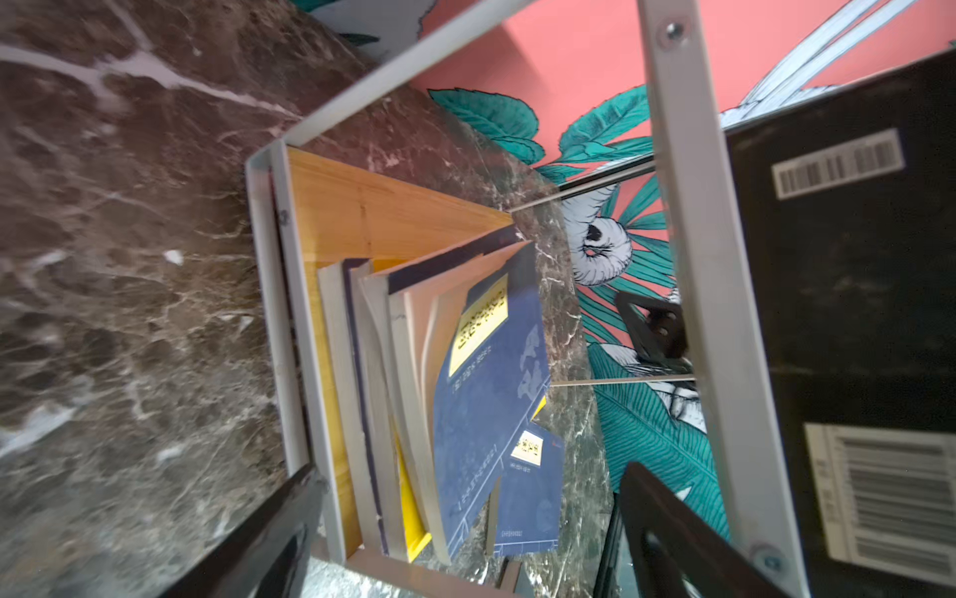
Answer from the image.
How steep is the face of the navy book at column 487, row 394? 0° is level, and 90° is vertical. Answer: 7 degrees
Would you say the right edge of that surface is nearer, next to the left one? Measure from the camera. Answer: no
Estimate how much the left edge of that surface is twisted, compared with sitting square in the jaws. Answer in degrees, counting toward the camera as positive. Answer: 59
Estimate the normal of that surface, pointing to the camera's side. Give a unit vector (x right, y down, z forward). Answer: [0.87, -0.03, -0.48]
